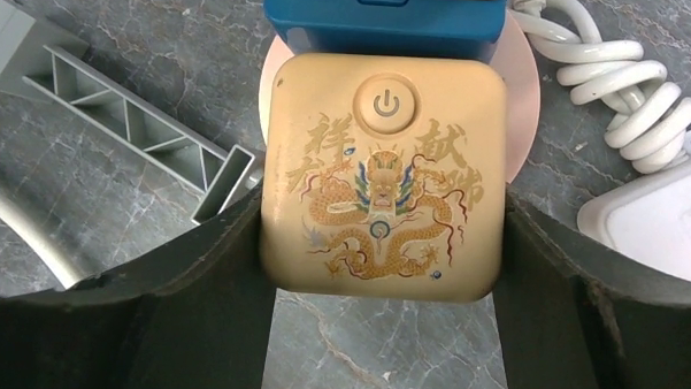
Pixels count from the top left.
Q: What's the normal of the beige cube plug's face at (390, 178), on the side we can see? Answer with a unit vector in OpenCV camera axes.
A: (-0.10, 0.03, -0.99)
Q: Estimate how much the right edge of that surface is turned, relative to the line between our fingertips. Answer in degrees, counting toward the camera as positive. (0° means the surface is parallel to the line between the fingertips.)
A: 1
